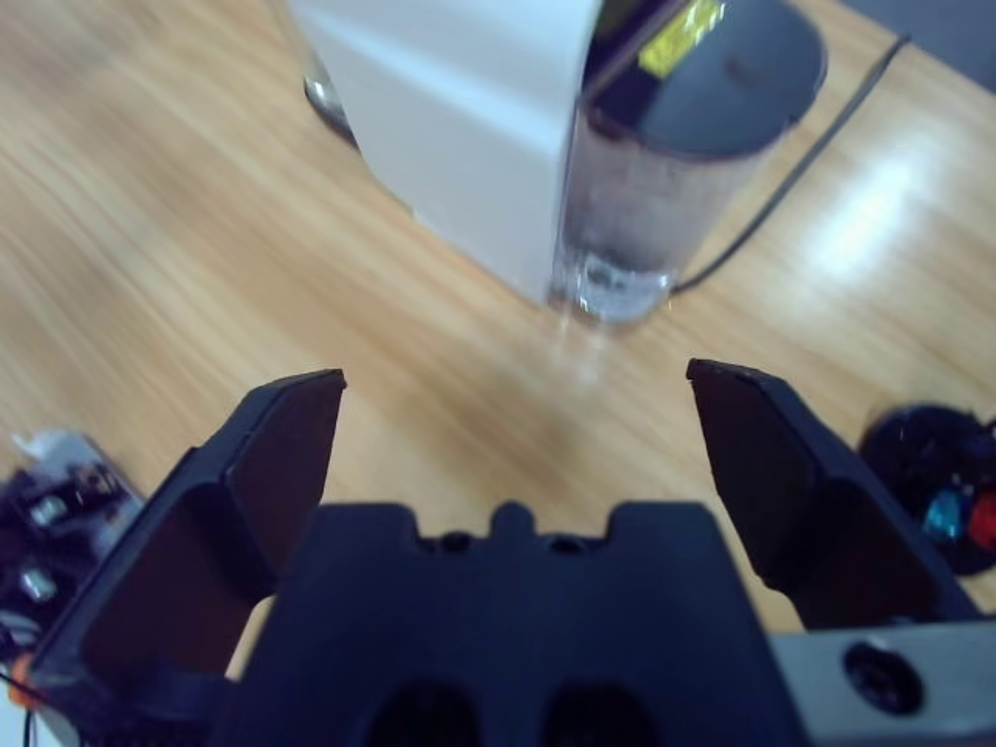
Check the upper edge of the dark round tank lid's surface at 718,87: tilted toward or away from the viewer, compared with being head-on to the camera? Away from the viewer
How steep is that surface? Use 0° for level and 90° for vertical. 1°
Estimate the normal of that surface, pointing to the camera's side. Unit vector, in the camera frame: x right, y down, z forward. x=-0.04, y=-0.29, z=-0.96
